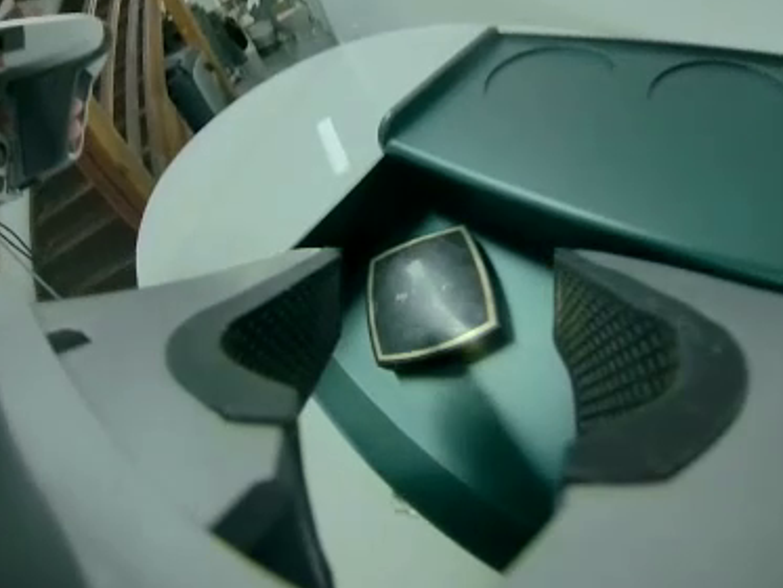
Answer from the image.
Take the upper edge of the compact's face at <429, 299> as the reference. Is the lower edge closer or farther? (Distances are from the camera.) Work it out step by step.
Normal (right, down, forward): (-0.42, -0.35, -0.84)
Result: closer
